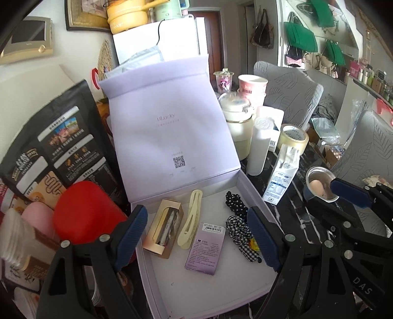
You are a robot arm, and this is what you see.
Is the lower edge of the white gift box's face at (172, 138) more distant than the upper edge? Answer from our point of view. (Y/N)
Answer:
N
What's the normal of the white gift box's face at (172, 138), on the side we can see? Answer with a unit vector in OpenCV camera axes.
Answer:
(0.13, -0.12, -0.98)
